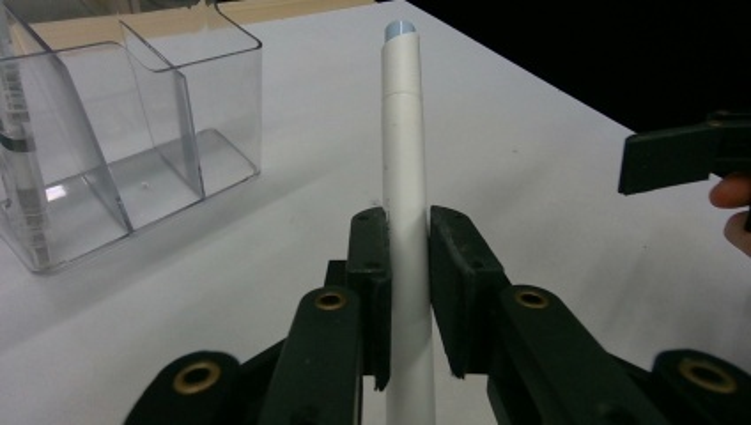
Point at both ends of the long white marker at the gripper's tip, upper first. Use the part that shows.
column 397, row 20 and column 417, row 424

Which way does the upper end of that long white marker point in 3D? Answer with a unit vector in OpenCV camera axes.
x=-0.02, y=-0.96, z=0.29

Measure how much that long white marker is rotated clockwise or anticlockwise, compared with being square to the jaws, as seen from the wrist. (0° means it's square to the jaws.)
anticlockwise by 2°

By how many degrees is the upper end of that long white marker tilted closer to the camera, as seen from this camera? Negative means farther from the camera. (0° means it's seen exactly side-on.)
-20

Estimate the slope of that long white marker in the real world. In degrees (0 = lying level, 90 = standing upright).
25°

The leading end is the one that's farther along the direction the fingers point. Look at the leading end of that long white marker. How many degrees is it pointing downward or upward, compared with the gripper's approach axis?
upward by 55°

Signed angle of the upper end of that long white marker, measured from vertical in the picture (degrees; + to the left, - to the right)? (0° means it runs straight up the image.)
3

